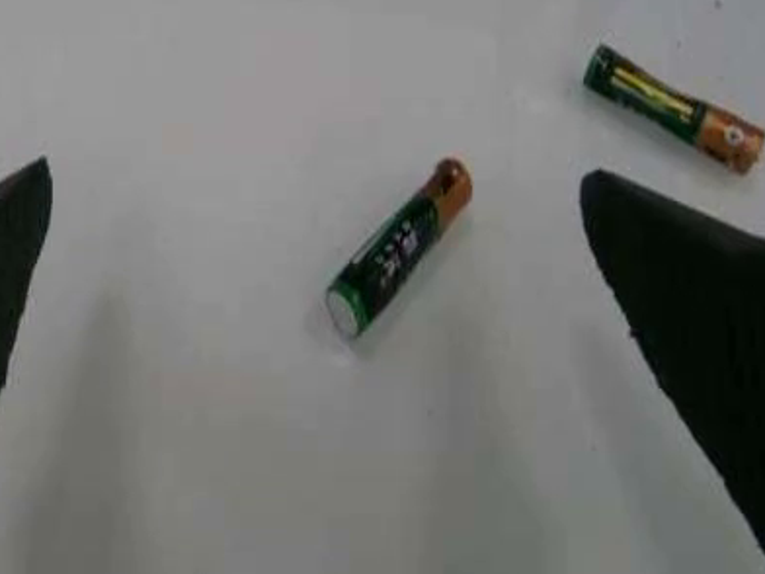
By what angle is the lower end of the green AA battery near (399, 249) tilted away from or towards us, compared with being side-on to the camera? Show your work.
Ends: lower (335, 327); upper (465, 169)
Axis, upper to lower (right, down, forward): [-0.62, 0.58, -0.54]
Result: towards by 36 degrees
